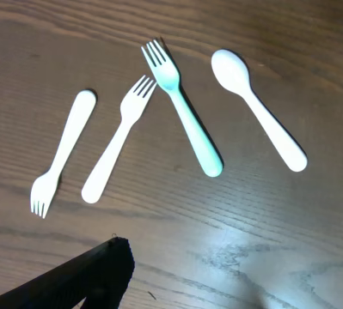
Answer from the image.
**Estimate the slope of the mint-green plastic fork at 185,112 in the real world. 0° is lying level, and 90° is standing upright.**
0 deg

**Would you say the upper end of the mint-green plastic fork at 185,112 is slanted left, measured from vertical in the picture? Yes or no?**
Yes

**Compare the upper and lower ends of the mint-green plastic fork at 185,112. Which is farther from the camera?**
Upper

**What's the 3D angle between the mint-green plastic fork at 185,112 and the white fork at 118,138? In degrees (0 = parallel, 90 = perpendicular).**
55 deg

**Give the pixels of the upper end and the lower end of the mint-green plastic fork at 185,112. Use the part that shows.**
149,41 and 217,175

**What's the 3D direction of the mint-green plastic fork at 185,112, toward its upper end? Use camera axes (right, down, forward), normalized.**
(-0.44, -0.90, 0.09)

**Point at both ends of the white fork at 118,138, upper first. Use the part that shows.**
147,77 and 87,202

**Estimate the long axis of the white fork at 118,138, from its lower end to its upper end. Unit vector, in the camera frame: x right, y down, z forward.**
(0.43, -0.87, -0.24)

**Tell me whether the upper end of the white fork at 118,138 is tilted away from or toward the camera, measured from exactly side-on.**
Toward

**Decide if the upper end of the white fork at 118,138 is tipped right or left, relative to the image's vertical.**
Right

